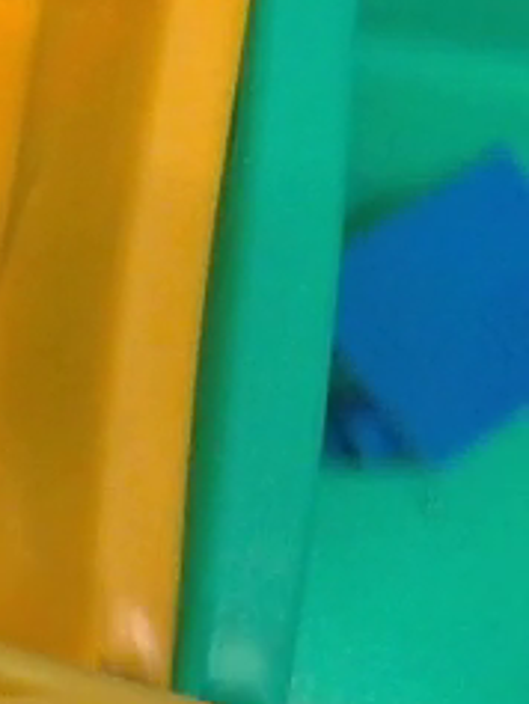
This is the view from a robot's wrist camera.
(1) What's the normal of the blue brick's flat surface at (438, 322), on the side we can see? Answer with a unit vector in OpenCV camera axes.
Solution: [0.37, -0.09, -0.92]
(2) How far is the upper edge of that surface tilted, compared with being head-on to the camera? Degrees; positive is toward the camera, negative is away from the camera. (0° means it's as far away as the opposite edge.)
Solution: -8
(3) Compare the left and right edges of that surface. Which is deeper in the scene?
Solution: The right edge.
